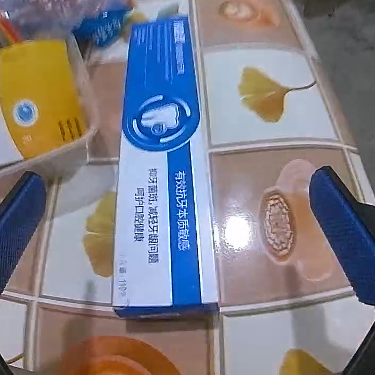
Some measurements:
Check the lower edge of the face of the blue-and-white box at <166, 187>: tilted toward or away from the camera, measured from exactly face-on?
Toward the camera
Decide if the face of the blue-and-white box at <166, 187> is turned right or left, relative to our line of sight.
Left
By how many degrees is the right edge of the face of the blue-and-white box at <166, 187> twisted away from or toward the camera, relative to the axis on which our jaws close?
8 degrees toward the camera
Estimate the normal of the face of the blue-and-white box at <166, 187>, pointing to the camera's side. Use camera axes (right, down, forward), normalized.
[-0.11, -0.43, -0.90]
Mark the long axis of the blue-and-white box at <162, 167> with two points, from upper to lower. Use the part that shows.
<156, 16> and <171, 316>
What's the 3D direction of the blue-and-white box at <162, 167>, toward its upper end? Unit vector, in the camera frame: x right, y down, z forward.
[-0.09, -0.89, 0.44]
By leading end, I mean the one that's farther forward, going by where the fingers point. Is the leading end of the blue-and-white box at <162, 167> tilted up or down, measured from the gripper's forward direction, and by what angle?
31 degrees up
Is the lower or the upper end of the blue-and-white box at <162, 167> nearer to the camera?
The lower end
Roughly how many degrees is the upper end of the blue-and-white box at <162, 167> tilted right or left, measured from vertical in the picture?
3 degrees left
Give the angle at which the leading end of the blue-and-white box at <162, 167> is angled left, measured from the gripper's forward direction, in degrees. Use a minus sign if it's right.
4
